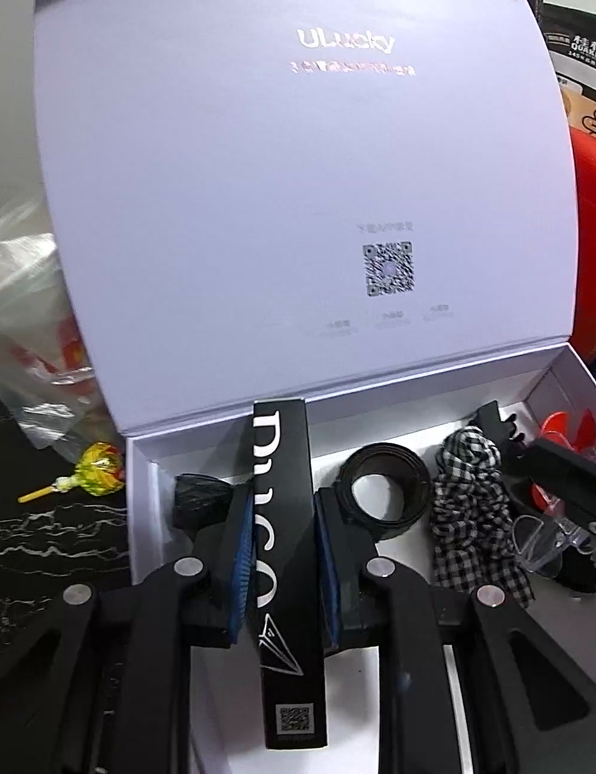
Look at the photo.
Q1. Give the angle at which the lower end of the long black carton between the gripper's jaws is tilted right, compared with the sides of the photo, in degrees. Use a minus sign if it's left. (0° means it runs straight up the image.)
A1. 3

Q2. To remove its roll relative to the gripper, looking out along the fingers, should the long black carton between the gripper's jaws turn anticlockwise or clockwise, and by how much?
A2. turn it clockwise by 4°

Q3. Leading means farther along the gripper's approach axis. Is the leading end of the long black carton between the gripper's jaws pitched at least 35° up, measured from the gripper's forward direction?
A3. yes

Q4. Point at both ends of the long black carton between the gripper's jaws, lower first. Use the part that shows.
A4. (295,749) and (276,400)

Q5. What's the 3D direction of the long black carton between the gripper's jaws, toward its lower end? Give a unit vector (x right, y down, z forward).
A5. x=0.07, y=0.86, z=-0.50

